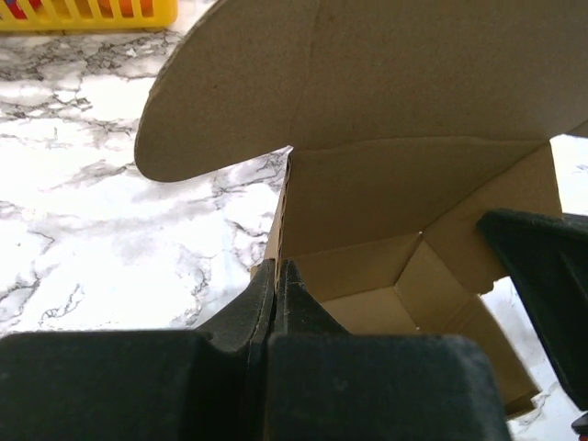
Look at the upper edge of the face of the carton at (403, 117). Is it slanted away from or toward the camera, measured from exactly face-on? toward
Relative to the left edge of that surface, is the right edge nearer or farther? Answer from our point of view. farther
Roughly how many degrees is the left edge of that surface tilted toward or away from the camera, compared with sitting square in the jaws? toward by 14 degrees
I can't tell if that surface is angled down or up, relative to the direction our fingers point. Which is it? down
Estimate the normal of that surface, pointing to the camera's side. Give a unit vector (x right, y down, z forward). x=0.24, y=0.87, z=-0.44
